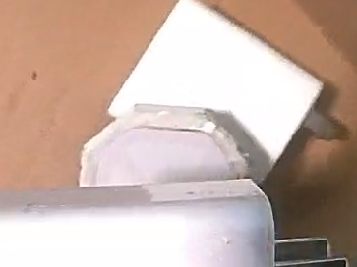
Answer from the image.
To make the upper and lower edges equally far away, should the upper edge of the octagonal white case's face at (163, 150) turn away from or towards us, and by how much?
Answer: turn it away from us by 3 deg
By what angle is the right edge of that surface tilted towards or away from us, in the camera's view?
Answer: 0 deg
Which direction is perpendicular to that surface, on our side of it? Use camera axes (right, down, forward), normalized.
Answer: x=0.02, y=0.03, z=-1.00
